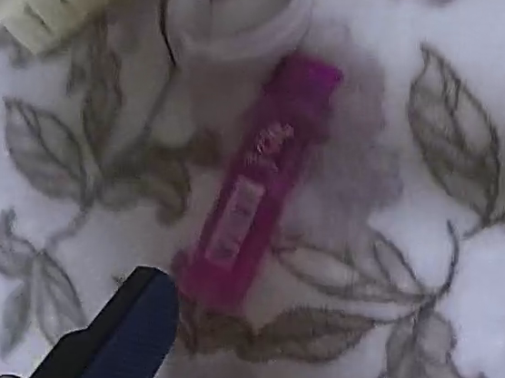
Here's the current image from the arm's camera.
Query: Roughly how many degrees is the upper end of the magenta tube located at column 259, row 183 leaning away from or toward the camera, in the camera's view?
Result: Away by 7°.
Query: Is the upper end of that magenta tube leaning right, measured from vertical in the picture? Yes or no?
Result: Yes.
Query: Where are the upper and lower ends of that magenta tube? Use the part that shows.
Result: column 316, row 56 and column 206, row 311
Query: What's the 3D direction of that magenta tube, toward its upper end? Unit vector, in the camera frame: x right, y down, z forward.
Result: x=0.40, y=-0.91, z=0.09
